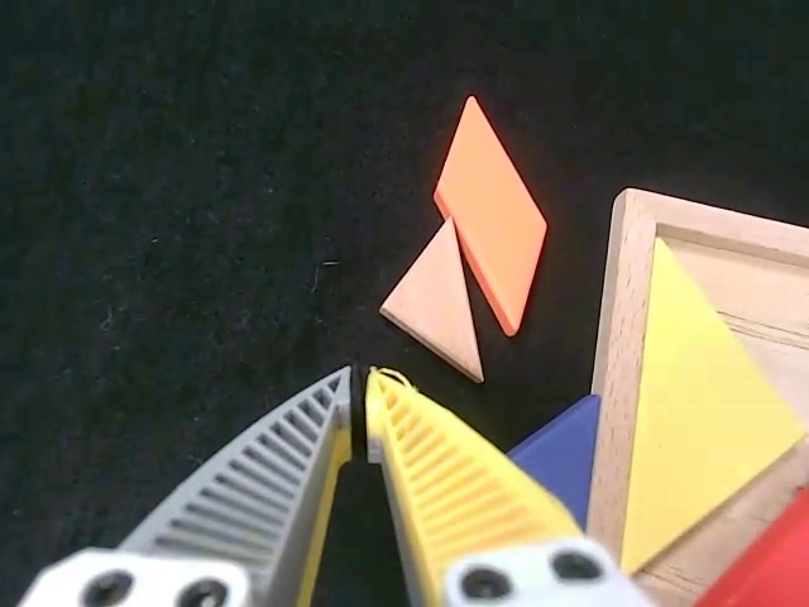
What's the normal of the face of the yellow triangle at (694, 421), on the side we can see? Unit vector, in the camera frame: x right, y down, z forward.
x=0.11, y=-0.26, z=-0.96
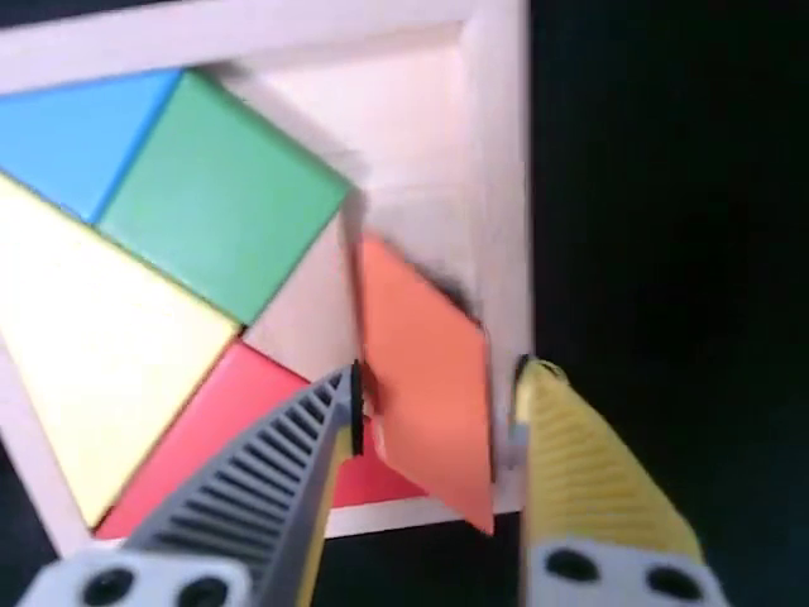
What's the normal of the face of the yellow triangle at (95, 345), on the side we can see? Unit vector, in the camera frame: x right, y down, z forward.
x=0.04, y=0.38, z=-0.93
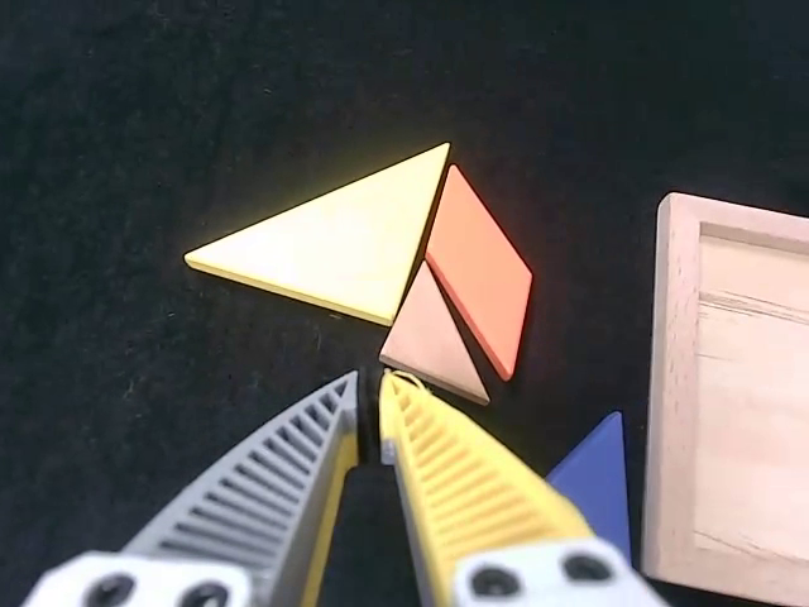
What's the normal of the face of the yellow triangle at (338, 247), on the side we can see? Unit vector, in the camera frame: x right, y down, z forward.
x=0.04, y=-0.37, z=-0.93
